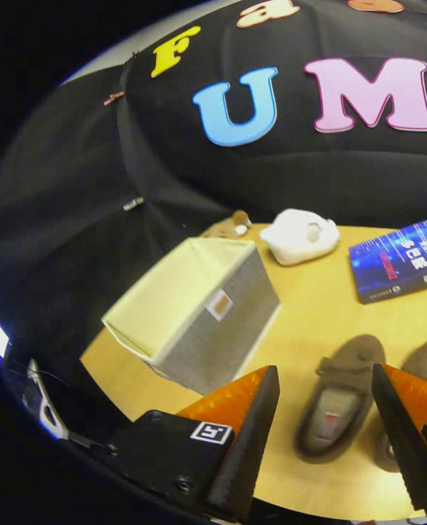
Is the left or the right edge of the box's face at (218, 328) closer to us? the left edge
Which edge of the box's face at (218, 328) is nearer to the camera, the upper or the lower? the upper edge
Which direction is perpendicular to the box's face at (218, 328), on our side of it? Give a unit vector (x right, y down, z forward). (0.68, 0.07, -0.73)
